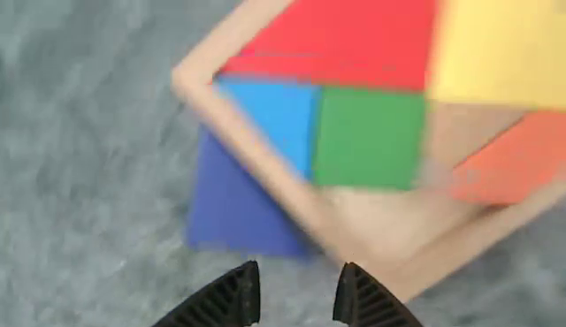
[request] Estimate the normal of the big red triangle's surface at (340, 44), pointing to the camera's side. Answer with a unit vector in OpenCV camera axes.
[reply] (0.03, 0.20, -0.98)
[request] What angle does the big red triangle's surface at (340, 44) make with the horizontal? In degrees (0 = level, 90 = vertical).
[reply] 1 degree.
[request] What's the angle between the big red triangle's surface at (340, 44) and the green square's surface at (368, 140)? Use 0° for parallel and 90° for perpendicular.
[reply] 1 degree.
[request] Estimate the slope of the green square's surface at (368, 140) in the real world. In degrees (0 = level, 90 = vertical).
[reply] 1 degree.
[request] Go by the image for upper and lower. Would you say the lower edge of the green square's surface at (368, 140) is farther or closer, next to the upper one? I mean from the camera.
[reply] Farther.
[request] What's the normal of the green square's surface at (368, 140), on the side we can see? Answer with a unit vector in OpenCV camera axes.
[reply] (0.05, 0.21, -0.98)
